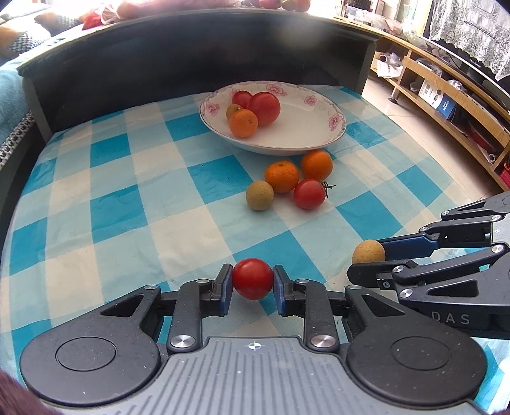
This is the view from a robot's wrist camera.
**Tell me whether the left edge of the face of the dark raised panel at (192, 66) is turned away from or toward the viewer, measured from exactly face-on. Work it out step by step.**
Normal (right, down, forward): x=0.35, y=0.77, z=-0.54
Result: Toward.

